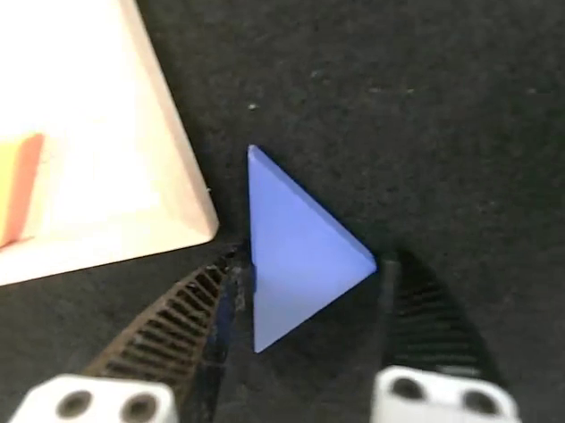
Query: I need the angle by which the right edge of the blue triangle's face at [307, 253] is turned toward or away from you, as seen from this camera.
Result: away by 8°
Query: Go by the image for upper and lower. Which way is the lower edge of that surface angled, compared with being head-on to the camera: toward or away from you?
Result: away
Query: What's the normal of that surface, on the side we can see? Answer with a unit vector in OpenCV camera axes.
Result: x=0.07, y=0.36, z=-0.93
